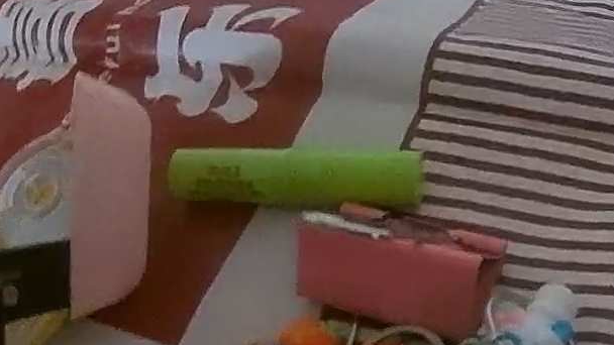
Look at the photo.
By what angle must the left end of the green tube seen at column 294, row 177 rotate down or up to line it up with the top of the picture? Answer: turn it down by 1°
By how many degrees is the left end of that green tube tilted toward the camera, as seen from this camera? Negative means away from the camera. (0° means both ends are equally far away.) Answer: -19
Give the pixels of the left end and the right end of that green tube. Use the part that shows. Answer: column 168, row 175 and column 422, row 179
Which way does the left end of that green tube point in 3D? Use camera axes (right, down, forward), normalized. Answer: x=-0.96, y=-0.02, z=0.29
